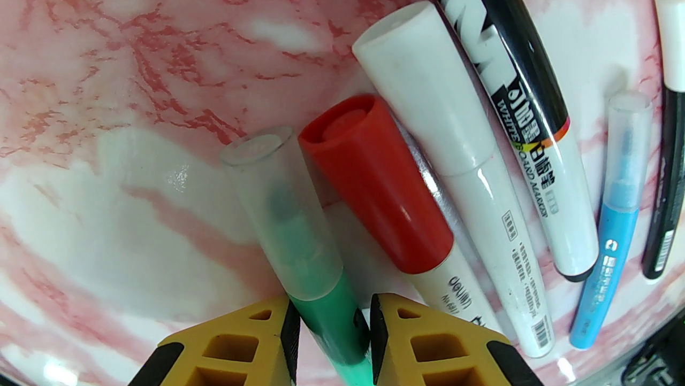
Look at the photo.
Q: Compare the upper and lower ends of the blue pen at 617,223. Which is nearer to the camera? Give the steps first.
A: Ends: upper 627,91; lower 580,349
Axis, lower to upper (right, down, forward): [-0.29, -0.83, -0.48]
Result: Upper.
